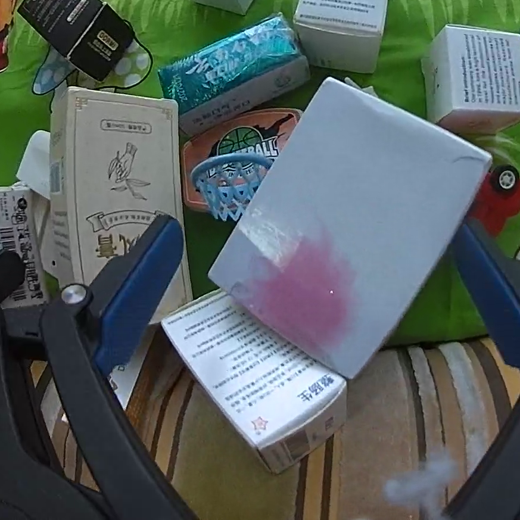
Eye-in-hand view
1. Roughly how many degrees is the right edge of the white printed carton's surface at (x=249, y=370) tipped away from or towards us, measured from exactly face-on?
12 degrees towards
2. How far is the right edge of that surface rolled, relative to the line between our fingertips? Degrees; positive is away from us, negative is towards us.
-3
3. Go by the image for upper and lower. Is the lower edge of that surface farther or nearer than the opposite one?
Nearer
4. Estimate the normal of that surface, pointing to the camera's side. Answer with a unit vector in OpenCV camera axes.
x=-0.16, y=-0.62, z=-0.77
